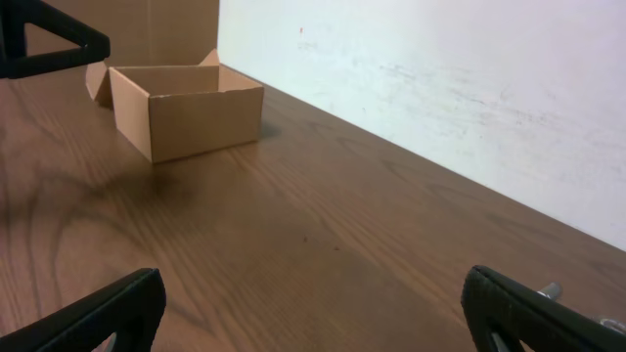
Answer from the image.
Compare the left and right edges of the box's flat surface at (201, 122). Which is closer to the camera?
Left
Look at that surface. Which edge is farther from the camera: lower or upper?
Lower
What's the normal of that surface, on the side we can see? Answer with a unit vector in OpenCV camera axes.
(0.70, 0.52, -0.49)
